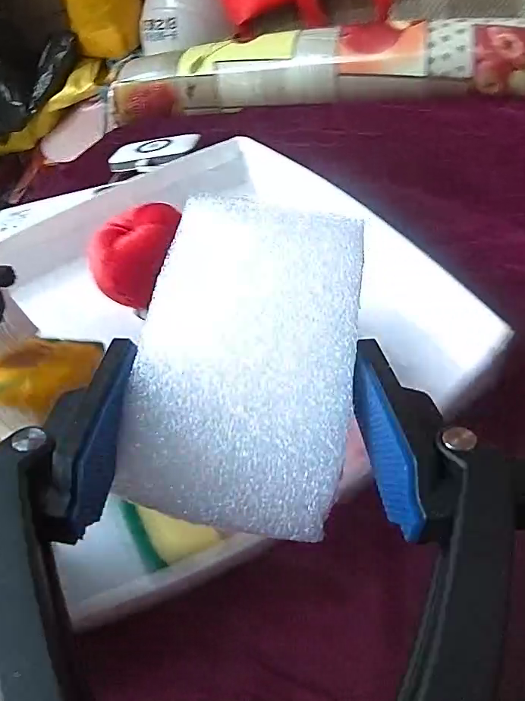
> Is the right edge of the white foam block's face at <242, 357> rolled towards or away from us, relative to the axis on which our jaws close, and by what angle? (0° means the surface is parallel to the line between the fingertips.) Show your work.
Normal (right, down, forward): [-0.06, -0.37, -0.93]
Line between the fingertips: [1.00, 0.00, 0.04]
Result: 6 degrees towards
